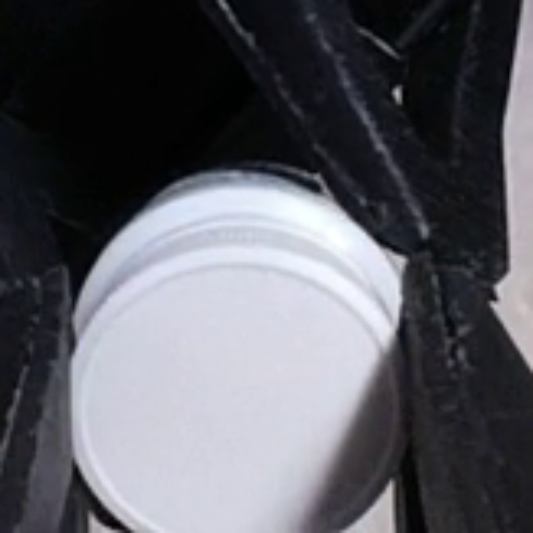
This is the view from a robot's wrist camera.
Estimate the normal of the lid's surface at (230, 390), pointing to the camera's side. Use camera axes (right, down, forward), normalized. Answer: (-0.02, 0.18, -0.98)
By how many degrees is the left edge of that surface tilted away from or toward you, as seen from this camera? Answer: 3 deg away from me.
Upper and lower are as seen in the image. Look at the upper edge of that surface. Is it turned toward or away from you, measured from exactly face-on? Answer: Toward me.
